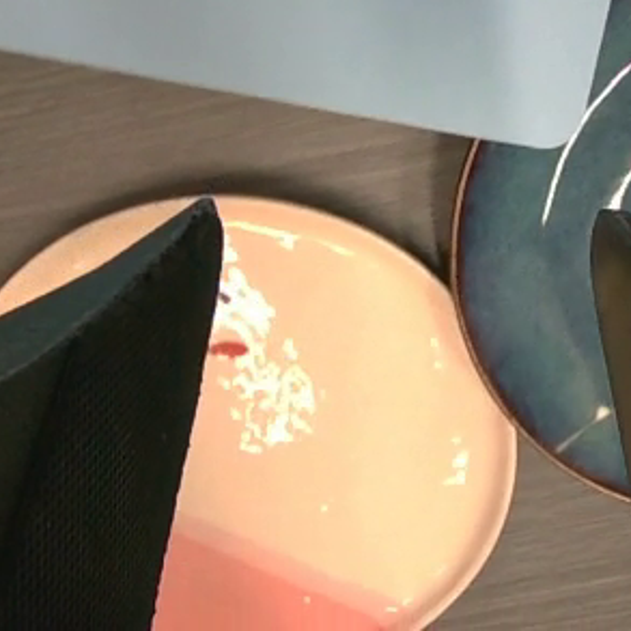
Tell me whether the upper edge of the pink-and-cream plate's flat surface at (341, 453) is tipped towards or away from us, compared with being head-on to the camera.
Towards
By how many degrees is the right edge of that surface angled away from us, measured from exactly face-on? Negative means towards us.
-5
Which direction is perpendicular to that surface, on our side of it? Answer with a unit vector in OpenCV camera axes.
(-0.11, 0.46, -0.88)
